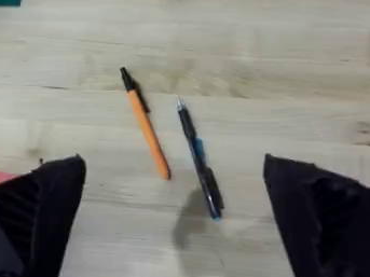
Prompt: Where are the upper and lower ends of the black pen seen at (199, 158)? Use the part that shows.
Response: (177, 98) and (221, 219)

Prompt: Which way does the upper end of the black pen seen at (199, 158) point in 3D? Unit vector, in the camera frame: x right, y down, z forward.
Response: (-0.32, -0.91, 0.27)

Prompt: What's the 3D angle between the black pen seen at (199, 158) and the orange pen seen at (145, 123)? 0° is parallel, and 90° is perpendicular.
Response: 3 degrees

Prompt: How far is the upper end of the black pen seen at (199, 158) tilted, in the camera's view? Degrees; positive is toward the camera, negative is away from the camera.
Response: -13

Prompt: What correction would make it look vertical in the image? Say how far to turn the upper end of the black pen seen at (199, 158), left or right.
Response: Turn it right by 20 degrees

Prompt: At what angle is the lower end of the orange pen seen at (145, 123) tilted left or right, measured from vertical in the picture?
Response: Right by 21 degrees

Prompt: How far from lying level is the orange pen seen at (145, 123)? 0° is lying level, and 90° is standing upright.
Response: 0 degrees

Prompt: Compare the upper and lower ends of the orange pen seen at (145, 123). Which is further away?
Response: Upper

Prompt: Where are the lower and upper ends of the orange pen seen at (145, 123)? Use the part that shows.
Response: (167, 179) and (123, 66)

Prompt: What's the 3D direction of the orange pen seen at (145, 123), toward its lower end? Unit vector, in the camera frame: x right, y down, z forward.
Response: (0.37, 0.90, -0.25)

